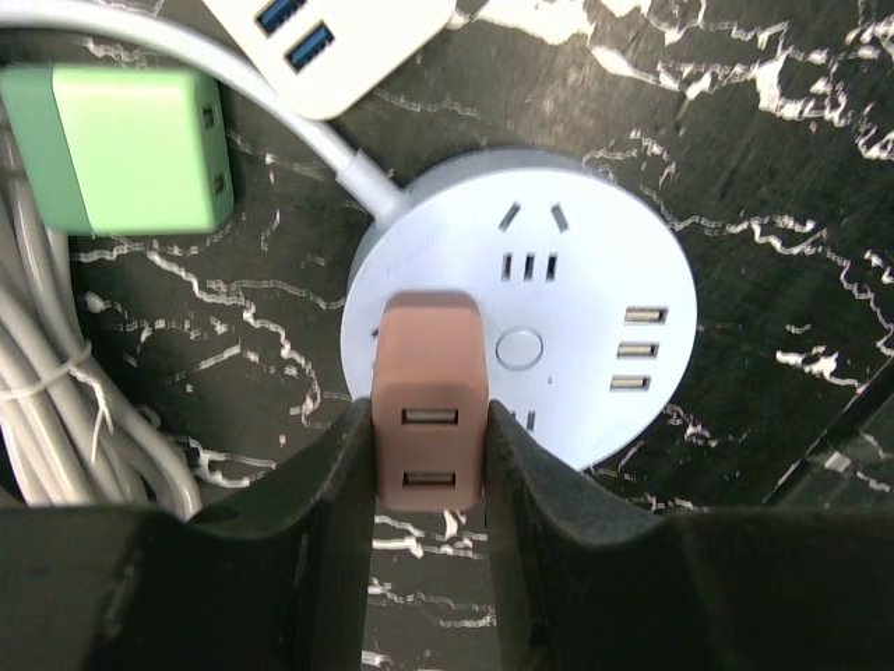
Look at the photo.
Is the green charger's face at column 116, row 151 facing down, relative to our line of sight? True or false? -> true
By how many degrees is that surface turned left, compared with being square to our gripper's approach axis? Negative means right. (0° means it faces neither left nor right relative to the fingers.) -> -6
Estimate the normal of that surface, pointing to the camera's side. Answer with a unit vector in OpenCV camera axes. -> (0.11, 0.45, -0.89)
